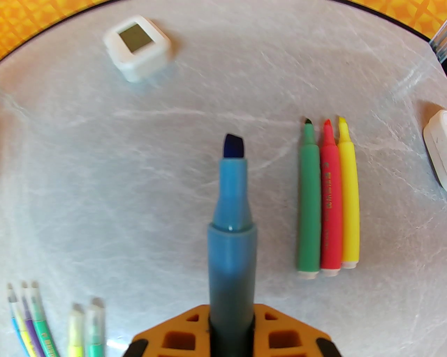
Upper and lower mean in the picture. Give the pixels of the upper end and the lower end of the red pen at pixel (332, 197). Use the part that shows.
(326, 119) and (329, 276)
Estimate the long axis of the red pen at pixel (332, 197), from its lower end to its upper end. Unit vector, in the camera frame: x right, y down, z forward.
[0.07, -0.96, 0.27]
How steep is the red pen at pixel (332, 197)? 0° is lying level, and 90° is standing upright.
2°
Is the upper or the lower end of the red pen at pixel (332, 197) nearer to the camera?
the lower end
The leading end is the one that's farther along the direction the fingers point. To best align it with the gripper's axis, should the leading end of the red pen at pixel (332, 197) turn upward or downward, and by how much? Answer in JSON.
{"turn": "down", "degrees": 50}
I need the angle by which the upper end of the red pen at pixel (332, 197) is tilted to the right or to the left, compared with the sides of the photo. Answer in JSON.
{"direction": "left", "degrees": 1}
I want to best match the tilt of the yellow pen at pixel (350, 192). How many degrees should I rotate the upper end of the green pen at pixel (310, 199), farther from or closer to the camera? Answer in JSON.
{"turn": "none", "degrees": 0}
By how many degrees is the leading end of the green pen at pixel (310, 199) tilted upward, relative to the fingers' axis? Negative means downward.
51
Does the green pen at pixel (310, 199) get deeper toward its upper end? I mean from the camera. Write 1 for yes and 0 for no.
1
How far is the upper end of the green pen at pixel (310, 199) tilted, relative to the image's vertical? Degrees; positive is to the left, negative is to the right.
0
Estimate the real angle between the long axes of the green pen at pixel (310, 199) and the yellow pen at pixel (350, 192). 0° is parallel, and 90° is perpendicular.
1°
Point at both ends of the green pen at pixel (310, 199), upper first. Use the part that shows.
(306, 119) and (307, 279)
